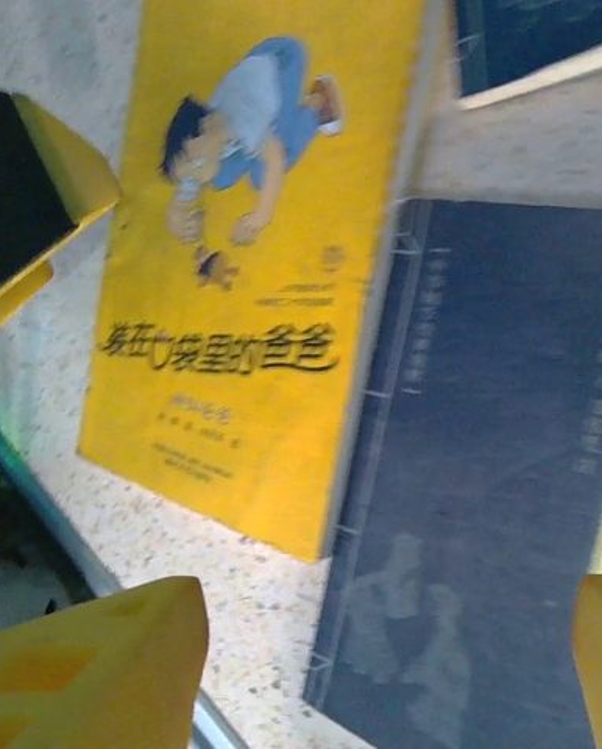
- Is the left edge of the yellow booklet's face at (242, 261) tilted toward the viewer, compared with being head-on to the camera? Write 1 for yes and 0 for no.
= 0
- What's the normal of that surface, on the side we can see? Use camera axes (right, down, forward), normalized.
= (-0.62, -0.01, -0.78)
